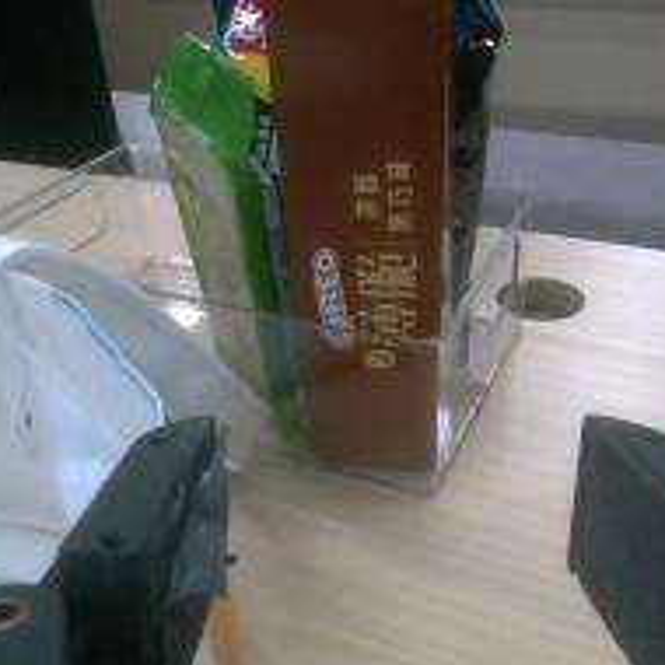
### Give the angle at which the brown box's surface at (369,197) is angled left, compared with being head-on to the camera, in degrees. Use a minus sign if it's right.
8

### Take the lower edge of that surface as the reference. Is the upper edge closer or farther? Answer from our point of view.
closer

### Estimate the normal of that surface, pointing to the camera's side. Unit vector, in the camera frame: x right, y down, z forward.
[-0.17, 0.53, -0.83]

